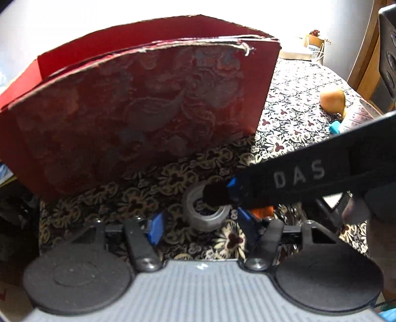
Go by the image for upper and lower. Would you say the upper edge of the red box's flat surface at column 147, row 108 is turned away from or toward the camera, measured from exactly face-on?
toward
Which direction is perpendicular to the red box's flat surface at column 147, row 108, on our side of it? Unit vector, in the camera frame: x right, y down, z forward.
(0.41, 0.73, -0.54)
